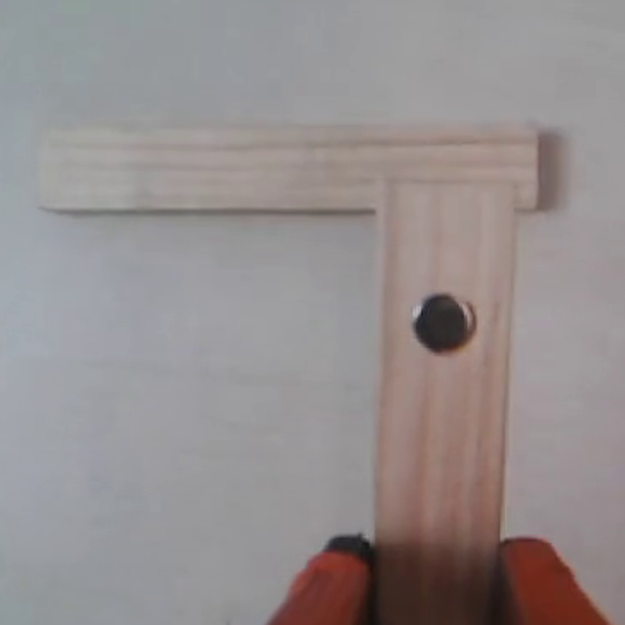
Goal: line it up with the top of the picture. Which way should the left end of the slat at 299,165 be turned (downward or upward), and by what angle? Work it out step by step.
Ends: left 38,179; right 536,152
Result: Turn it 3° upward.
